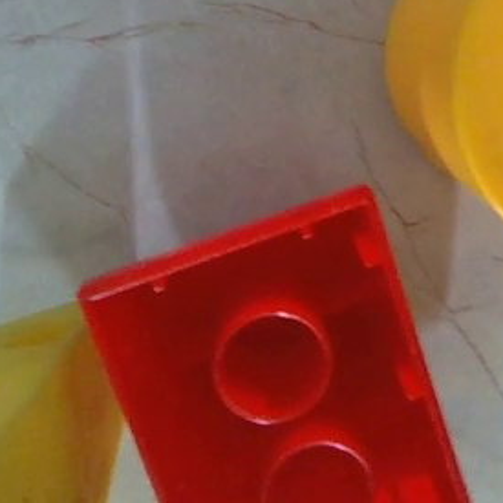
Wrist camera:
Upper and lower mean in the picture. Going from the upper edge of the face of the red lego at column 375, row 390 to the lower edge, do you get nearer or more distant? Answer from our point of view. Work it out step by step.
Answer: Normal (right, down, forward): x=-0.01, y=0.30, z=-0.95
Result: More distant.
